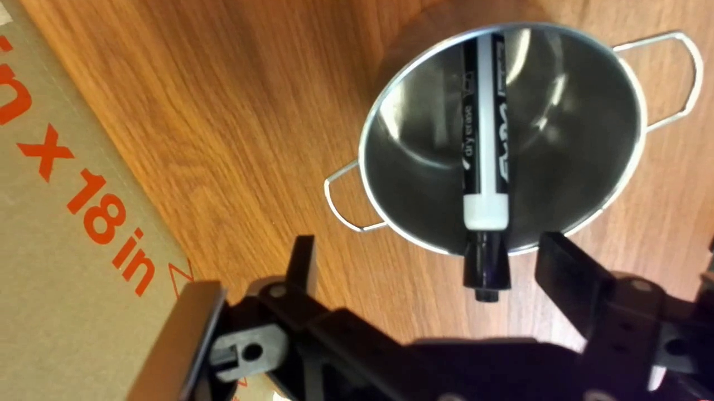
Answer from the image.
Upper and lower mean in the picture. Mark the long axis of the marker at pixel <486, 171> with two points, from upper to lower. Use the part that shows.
<484, 34> and <488, 301>
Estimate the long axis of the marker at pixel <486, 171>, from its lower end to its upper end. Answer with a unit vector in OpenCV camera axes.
[0.00, -1.00, 0.04]
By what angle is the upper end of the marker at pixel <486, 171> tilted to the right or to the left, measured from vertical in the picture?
1 degree to the left
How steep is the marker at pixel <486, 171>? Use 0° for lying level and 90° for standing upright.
39 degrees
